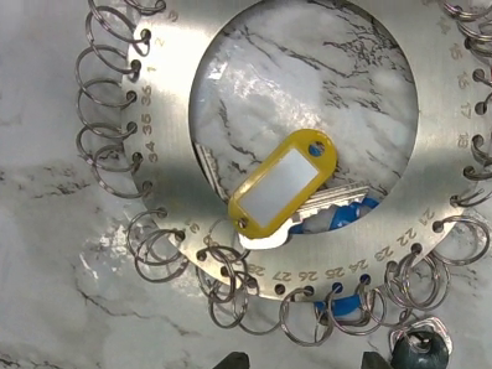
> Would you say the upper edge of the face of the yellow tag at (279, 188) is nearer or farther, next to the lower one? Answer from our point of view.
Farther
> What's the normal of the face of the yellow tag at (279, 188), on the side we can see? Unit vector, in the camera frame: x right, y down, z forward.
(-0.23, -0.16, -0.96)
